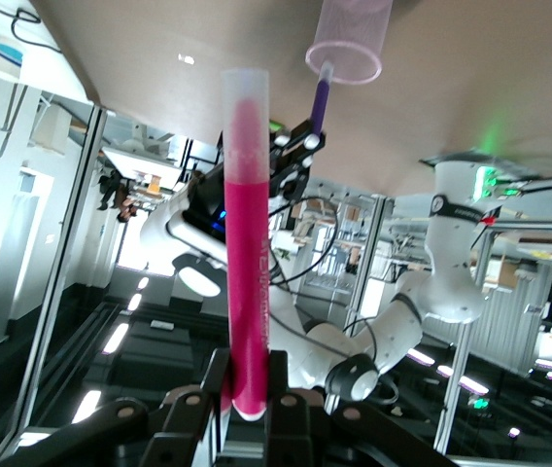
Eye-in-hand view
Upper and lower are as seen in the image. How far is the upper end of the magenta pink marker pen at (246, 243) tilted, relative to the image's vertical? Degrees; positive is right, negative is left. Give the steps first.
Ends: upper (244, 69); lower (249, 420)
Result: -1
